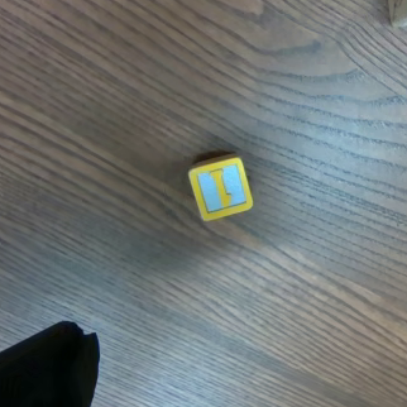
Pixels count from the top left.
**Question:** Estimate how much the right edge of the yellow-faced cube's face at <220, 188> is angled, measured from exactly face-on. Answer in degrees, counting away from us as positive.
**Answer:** 0

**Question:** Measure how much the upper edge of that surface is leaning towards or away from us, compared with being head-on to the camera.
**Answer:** Towards by 9°

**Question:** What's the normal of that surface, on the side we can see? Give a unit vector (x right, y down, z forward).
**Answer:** [-0.04, 0.20, -0.98]

